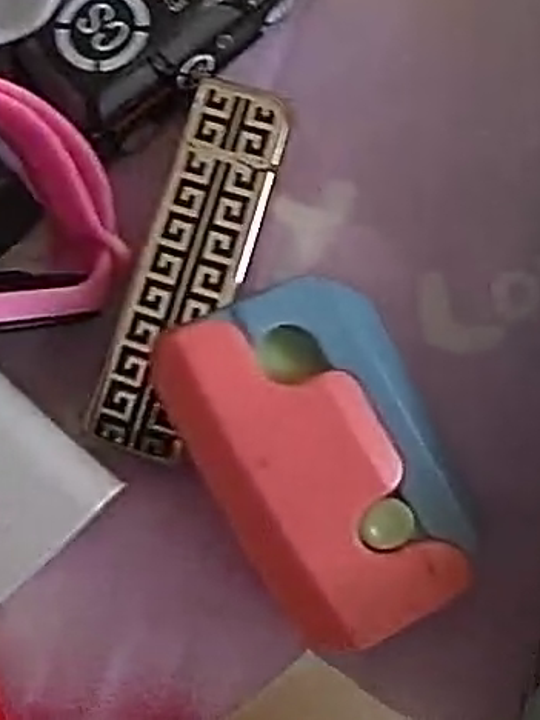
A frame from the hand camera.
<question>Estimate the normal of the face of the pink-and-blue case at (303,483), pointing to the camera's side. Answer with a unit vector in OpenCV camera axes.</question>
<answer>x=0.31, y=-0.03, z=-0.95</answer>
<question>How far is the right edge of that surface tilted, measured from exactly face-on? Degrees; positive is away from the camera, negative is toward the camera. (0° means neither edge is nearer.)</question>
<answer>20</answer>
